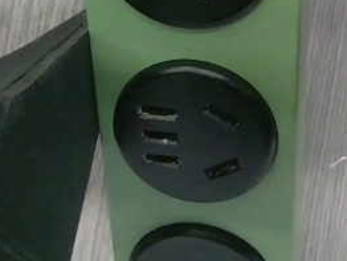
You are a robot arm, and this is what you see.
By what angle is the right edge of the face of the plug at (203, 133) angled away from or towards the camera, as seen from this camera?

14° towards

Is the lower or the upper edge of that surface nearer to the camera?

upper

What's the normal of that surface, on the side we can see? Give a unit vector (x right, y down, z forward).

(-0.23, 0.61, -0.76)

